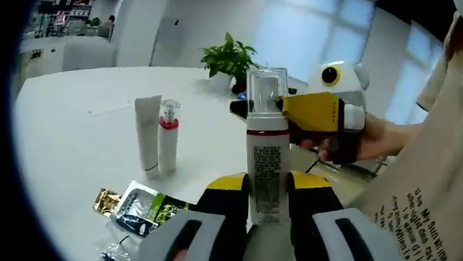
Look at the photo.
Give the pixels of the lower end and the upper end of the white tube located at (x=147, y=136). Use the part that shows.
(x=151, y=178) and (x=147, y=95)
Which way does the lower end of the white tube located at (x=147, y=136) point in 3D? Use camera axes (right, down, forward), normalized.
x=-0.22, y=0.87, z=0.45
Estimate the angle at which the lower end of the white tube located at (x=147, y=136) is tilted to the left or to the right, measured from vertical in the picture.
3° right
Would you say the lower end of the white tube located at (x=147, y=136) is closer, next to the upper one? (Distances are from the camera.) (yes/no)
no
